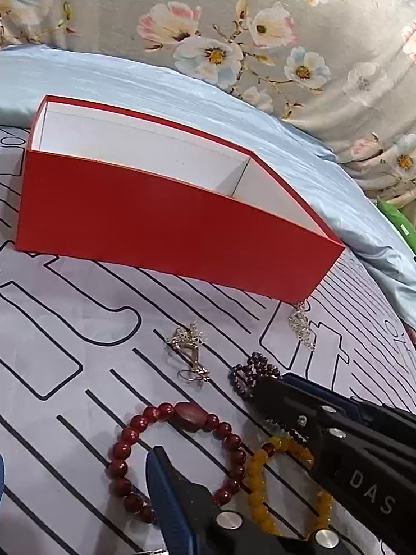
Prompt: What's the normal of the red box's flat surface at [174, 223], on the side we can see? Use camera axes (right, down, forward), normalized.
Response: x=0.25, y=0.67, z=-0.70

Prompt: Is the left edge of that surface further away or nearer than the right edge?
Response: nearer

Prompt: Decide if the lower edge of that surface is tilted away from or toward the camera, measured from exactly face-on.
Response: away

